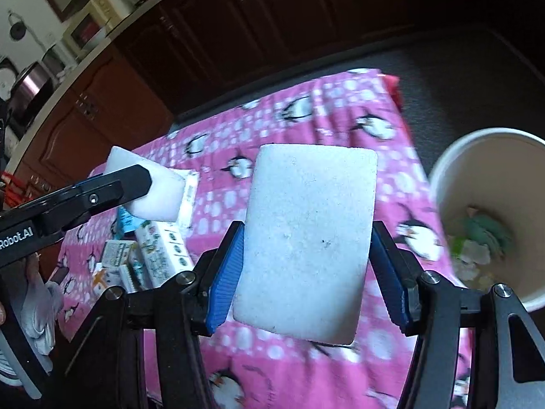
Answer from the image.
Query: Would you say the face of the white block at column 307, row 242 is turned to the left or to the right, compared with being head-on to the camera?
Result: Left.
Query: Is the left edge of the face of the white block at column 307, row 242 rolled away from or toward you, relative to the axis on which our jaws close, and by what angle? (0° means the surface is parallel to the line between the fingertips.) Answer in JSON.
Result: {"direction": "away", "degrees": 10}
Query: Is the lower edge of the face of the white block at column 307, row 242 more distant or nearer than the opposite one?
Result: Nearer.
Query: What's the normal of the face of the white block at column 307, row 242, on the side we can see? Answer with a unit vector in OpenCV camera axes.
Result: (-0.28, -0.28, -0.92)
